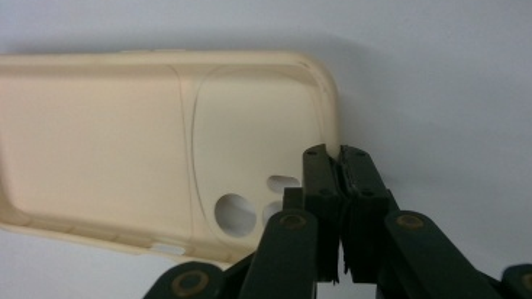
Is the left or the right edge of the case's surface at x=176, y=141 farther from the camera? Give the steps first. Normal (right, down, forward): (-0.34, 0.26, -0.90)
Result: Left
